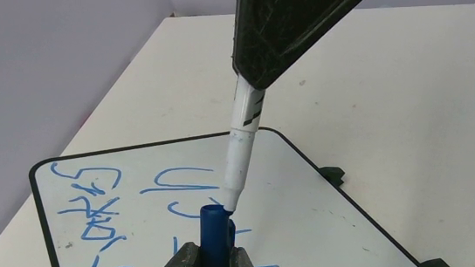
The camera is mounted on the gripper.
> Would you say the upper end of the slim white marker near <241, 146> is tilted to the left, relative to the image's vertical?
no
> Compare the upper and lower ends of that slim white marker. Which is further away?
lower
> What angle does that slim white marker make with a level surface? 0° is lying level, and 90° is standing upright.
49 degrees
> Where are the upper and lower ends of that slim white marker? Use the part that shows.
<252, 77> and <229, 211>
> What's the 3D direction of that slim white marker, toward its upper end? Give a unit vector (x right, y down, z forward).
x=0.16, y=-0.96, z=-0.24
